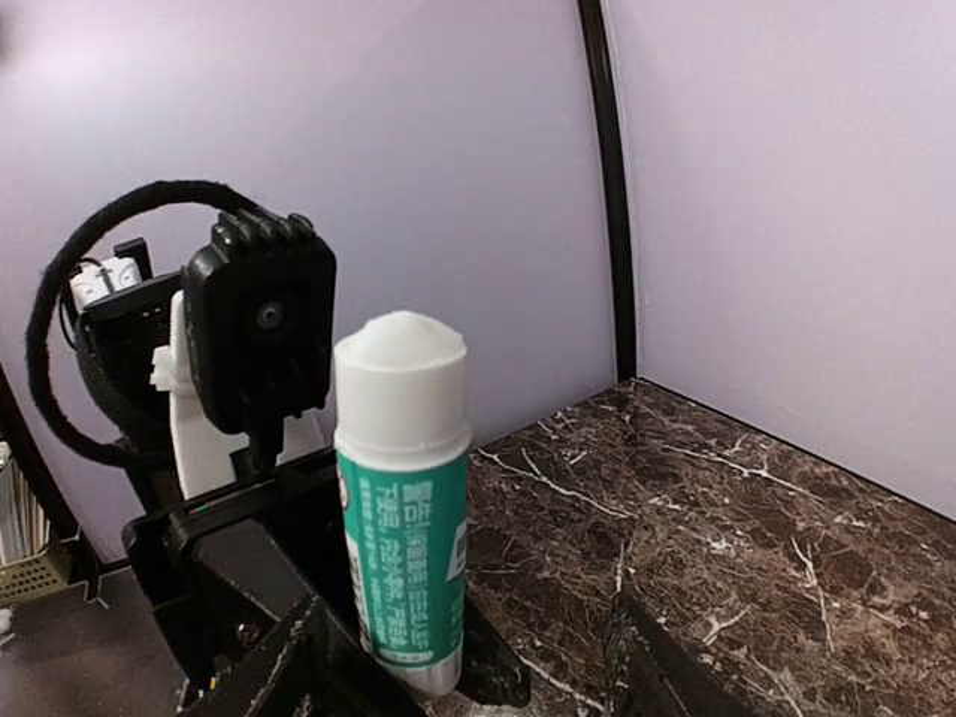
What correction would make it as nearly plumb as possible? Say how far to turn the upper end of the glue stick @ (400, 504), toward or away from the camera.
turn it toward the camera by 1°
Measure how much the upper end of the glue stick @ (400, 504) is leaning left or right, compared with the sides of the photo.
left by 4°
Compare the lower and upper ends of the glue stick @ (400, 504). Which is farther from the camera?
lower
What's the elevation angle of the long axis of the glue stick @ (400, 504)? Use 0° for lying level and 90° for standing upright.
80°
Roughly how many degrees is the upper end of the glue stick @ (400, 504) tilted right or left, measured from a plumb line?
right by 10°
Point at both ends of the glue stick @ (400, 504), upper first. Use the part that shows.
(392, 311) and (416, 697)
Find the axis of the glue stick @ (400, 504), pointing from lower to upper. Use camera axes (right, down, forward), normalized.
[0.02, -0.94, -0.33]
